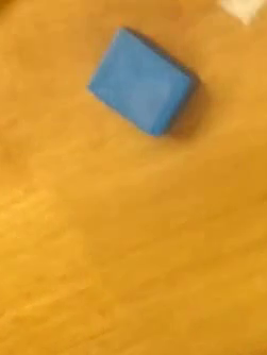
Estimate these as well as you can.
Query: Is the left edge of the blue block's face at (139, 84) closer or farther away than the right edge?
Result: Farther away.
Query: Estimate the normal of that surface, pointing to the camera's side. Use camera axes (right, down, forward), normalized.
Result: [-0.21, 0.07, -0.98]
